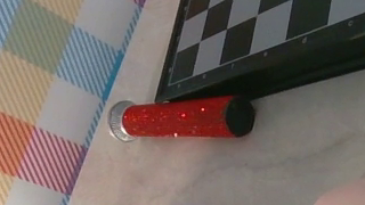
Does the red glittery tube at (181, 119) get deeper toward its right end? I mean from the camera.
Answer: no
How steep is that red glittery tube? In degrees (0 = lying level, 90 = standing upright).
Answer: 2°
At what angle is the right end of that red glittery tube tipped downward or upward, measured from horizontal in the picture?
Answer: upward by 4°
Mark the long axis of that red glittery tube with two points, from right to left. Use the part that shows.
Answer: (253, 115) and (110, 124)
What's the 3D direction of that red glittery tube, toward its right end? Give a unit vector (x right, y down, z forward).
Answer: x=0.62, y=-0.07, z=-0.78
